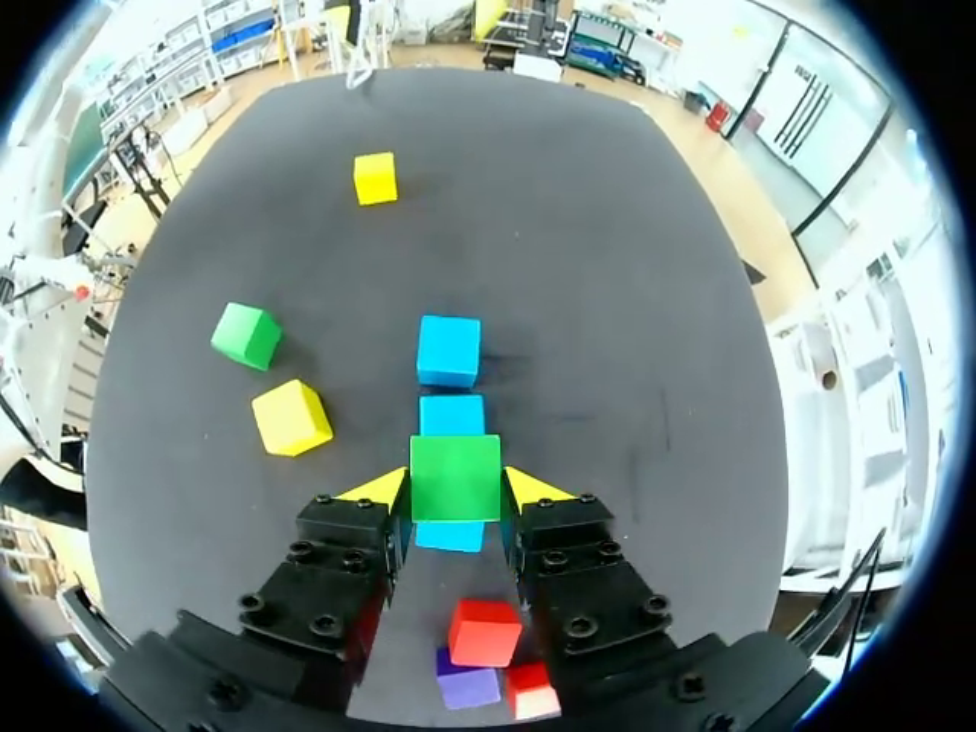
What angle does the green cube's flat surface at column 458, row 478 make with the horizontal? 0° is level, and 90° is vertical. 10 degrees
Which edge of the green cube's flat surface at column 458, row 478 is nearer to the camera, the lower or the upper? lower
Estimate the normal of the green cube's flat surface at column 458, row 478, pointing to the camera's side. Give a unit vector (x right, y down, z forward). x=0.09, y=-0.47, z=-0.88
